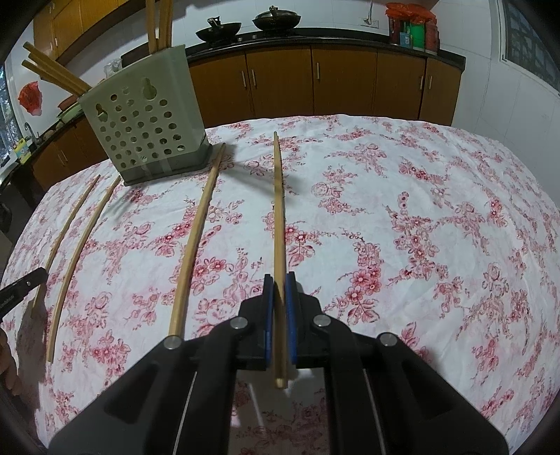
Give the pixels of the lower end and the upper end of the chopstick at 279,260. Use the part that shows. 281,388 and 277,131
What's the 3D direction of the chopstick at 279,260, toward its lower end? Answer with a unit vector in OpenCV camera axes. x=0.01, y=0.75, z=-0.66
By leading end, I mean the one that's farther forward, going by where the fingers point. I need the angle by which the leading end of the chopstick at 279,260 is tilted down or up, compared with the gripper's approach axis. 34° up
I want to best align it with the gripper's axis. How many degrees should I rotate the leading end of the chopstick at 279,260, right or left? Turn it 1° right
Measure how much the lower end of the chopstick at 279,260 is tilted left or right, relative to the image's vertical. 1° right
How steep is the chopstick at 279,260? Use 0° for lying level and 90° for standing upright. 1°
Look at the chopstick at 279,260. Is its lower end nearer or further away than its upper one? Nearer
